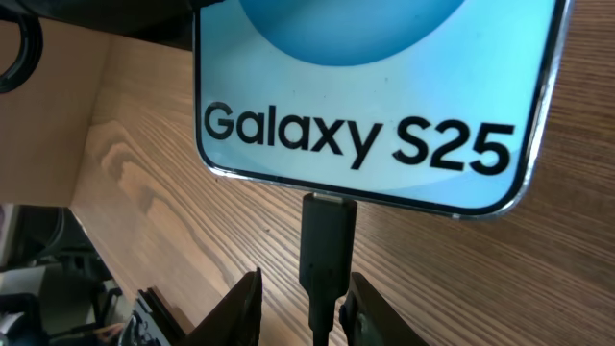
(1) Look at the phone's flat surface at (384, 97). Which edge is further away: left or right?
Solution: the left edge
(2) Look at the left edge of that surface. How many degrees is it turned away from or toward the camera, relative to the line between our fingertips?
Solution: away from the camera by 23 deg
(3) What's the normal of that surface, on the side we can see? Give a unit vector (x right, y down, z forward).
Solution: (-0.39, 0.19, -0.90)
